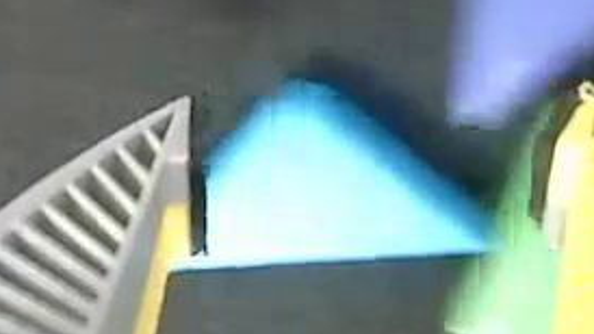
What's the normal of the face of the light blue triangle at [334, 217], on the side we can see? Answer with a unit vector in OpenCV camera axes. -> x=-0.10, y=0.44, z=-0.89
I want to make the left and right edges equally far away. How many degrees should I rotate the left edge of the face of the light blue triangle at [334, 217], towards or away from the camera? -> turn it towards the camera by 5 deg
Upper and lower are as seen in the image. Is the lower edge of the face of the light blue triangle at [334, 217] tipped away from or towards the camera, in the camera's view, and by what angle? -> away by 29 deg
